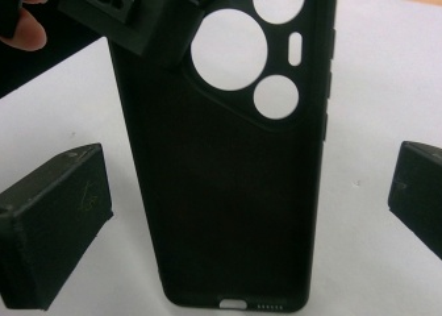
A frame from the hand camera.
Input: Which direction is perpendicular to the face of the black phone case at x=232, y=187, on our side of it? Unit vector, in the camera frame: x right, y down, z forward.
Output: [-0.11, 0.41, -0.91]
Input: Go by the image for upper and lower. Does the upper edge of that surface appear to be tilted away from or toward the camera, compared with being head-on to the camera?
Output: toward the camera
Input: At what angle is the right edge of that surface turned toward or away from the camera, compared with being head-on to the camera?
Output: 5° toward the camera
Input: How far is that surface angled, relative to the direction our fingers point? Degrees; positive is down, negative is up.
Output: 6
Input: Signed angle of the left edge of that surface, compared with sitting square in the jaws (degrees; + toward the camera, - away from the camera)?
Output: -5
